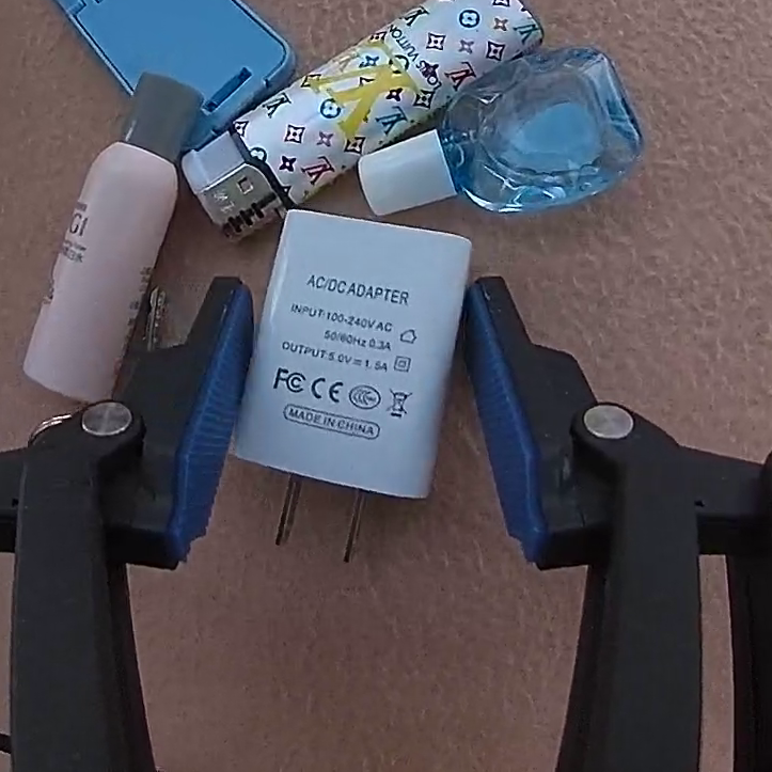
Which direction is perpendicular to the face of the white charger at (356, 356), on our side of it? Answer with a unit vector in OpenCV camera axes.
[-0.05, 0.00, -1.00]
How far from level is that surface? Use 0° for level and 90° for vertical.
5 degrees
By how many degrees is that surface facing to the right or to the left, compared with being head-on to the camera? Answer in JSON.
{"direction": "left", "degrees": 5}
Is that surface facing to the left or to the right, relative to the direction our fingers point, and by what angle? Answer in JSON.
{"direction": "left", "degrees": 7}
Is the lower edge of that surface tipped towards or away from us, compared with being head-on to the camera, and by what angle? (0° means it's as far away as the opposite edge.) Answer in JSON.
{"direction": "towards", "degrees": 2}
